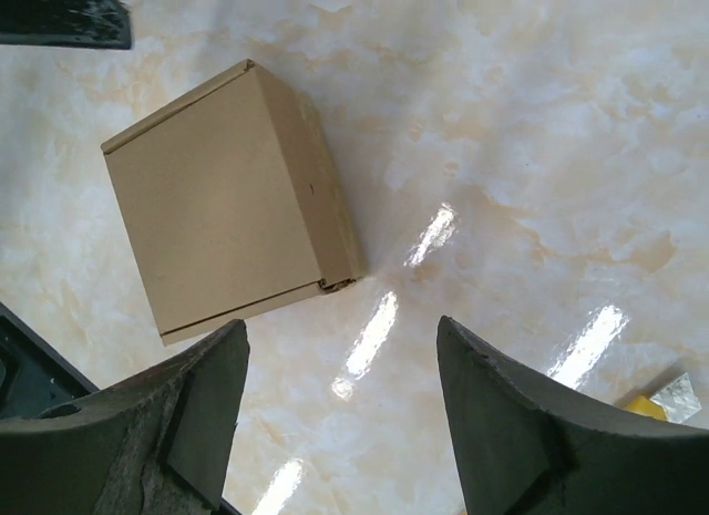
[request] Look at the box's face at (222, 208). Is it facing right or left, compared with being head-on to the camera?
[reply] Left.
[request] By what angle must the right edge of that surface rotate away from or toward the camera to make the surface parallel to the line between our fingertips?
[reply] Turn it 22° away from the camera.
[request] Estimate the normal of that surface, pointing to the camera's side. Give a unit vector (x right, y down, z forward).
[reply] (-0.36, 0.04, -0.93)
